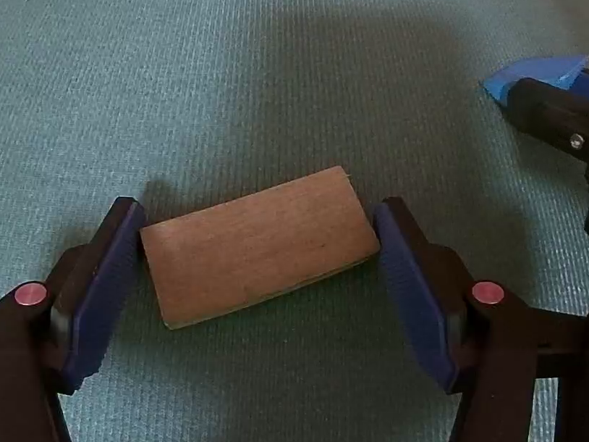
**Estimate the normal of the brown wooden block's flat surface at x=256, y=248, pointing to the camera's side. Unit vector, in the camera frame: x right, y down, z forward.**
x=0.11, y=-0.34, z=-0.93

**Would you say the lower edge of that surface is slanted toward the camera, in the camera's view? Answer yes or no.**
yes

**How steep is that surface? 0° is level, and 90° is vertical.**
2°

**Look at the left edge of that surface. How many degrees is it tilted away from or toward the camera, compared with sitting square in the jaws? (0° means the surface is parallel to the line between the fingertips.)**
2° toward the camera

